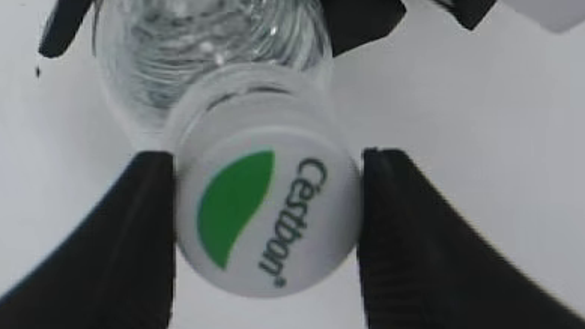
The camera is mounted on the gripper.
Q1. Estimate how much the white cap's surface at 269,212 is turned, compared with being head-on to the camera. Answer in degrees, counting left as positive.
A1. -6

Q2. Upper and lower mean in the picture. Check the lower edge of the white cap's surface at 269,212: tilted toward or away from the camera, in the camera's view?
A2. Away from the camera.

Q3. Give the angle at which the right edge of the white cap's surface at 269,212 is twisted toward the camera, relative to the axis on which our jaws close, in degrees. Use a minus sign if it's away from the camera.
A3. -4

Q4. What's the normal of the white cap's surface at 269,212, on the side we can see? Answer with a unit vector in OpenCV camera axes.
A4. [0.12, 0.38, -0.92]

